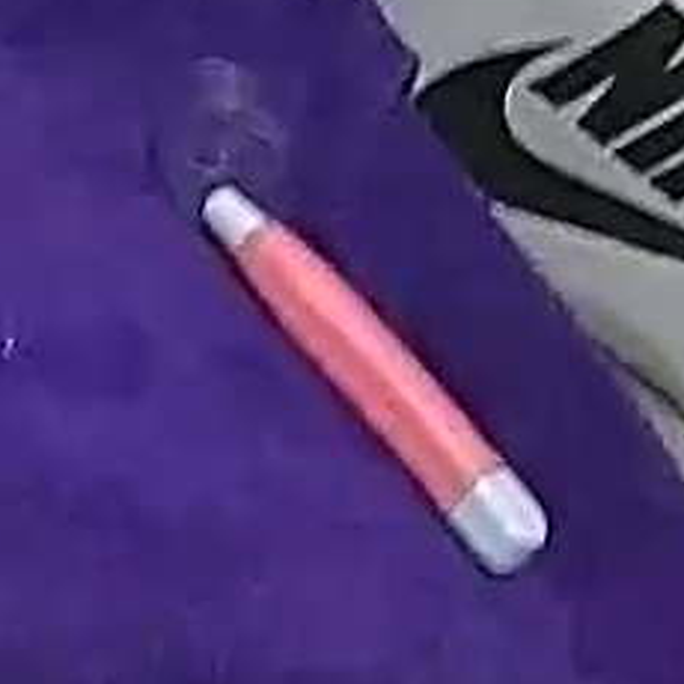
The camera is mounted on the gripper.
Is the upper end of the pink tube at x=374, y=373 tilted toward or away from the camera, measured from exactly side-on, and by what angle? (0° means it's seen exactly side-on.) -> 18° away
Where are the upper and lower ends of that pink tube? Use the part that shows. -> x=206, y=194 and x=530, y=560
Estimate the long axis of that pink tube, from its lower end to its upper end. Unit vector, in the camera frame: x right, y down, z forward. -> x=-0.64, y=-0.69, z=0.33
